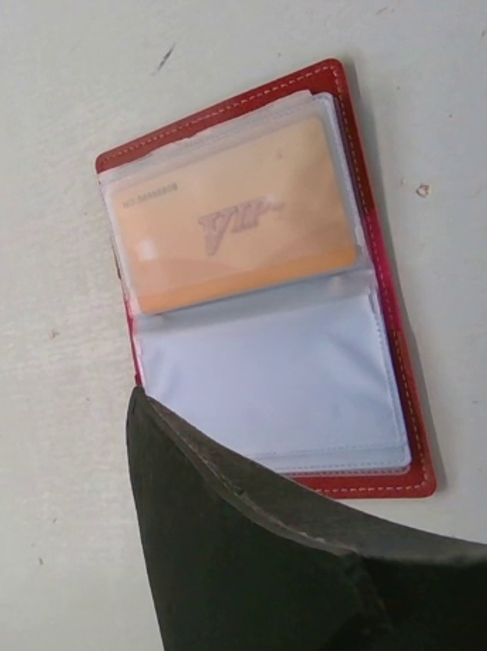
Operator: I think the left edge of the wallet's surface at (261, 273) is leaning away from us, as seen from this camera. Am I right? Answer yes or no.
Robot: yes
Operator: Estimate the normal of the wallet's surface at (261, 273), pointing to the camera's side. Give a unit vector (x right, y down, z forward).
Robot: x=-0.30, y=0.10, z=-0.95
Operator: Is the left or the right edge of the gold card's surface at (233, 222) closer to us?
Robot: right
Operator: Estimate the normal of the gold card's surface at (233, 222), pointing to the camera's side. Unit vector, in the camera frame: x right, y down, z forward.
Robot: x=-0.29, y=0.11, z=-0.95
